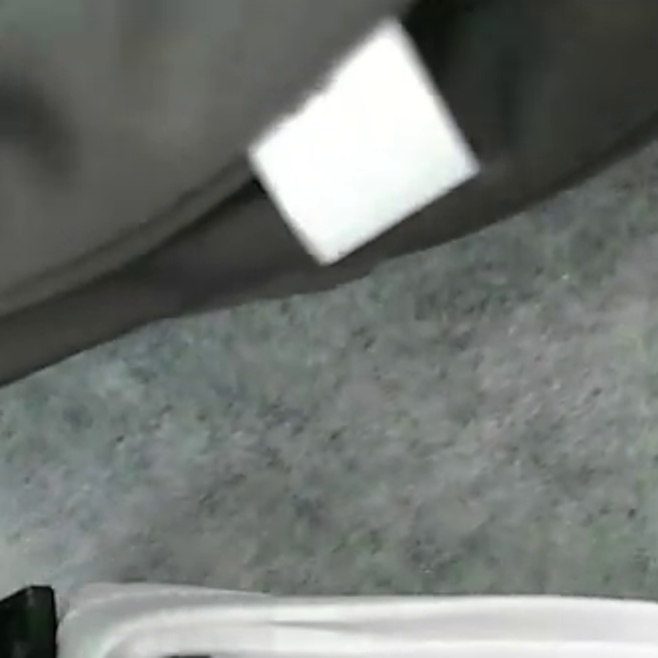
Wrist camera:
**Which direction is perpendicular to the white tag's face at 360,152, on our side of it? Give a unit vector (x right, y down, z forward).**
[-0.04, 0.29, -0.96]

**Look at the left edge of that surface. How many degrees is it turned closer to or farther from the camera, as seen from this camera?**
Farther by 1°

